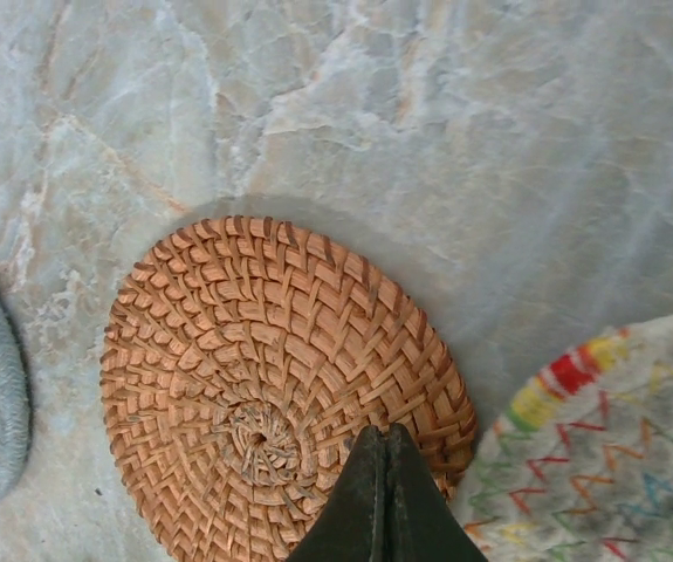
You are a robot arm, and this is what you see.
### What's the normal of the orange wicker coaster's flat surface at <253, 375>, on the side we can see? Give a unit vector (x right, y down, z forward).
[-0.45, 0.11, -0.89]

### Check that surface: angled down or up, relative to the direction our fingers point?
Up

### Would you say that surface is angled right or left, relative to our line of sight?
Left

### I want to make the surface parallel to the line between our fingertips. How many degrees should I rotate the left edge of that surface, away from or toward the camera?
Turn it 21 degrees toward the camera

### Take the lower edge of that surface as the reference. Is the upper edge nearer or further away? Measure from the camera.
Nearer

